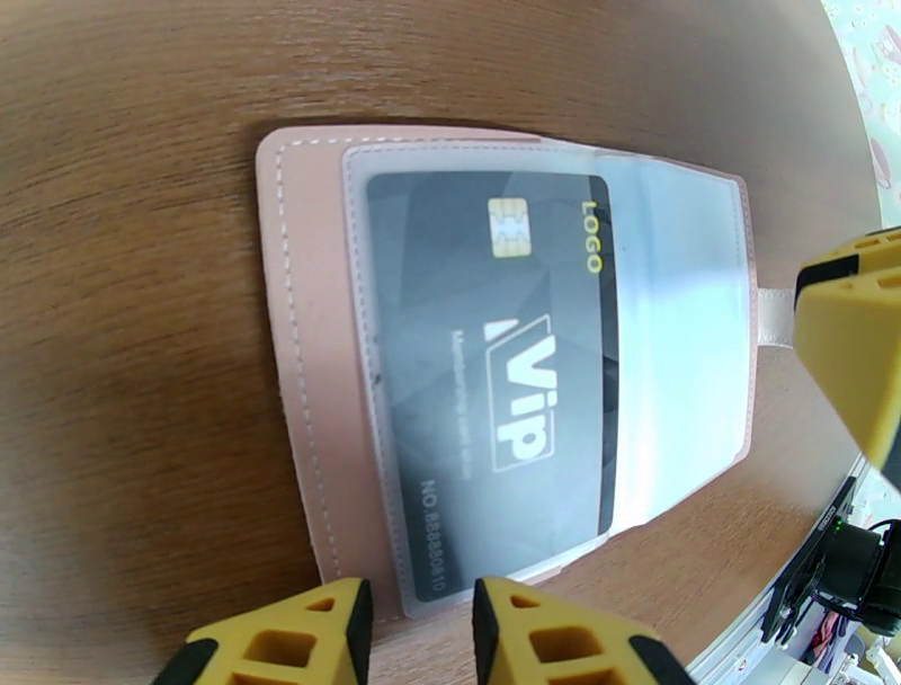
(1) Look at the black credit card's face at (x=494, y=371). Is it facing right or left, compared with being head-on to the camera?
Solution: Right
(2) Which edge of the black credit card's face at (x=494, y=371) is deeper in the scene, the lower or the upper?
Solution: Lower
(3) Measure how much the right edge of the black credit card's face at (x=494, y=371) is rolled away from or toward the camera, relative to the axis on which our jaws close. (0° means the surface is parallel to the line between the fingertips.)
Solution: Away by 23 degrees
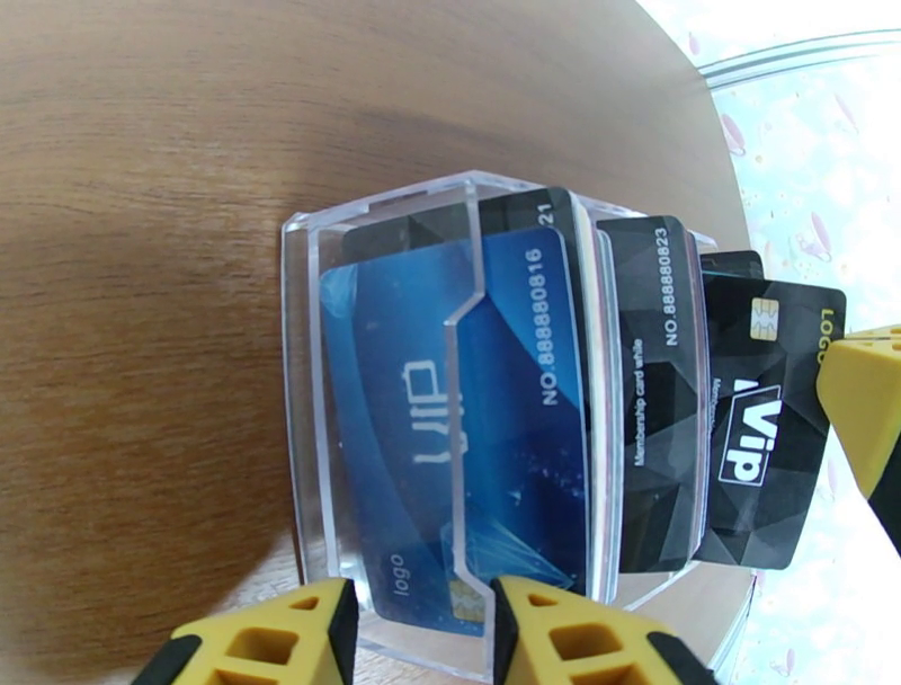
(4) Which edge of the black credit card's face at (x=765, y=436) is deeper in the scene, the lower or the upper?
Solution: Lower
